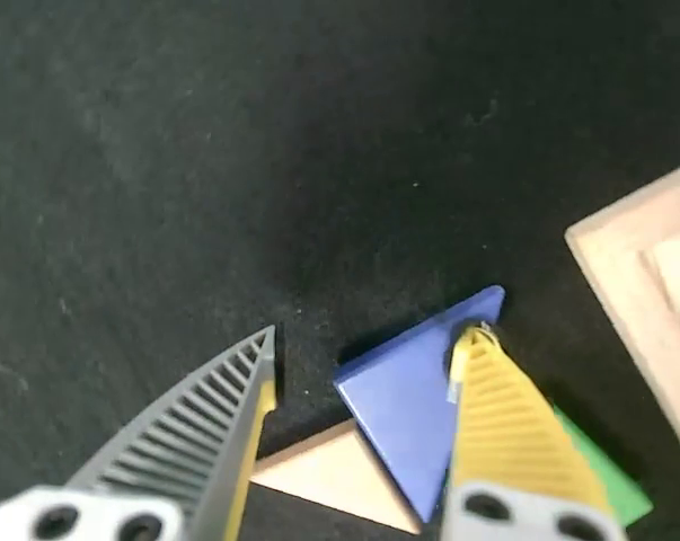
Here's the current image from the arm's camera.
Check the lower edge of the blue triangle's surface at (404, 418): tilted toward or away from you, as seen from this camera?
away

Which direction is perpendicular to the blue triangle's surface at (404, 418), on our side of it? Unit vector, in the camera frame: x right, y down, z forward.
[-0.07, 0.25, -0.97]

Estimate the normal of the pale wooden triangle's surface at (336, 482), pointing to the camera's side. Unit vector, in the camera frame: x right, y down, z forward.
[-0.13, 0.34, -0.93]

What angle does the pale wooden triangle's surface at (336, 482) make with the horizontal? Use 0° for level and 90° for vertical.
4°

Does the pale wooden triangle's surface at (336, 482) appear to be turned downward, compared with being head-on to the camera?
yes

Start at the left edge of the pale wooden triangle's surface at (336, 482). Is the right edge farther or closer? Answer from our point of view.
closer

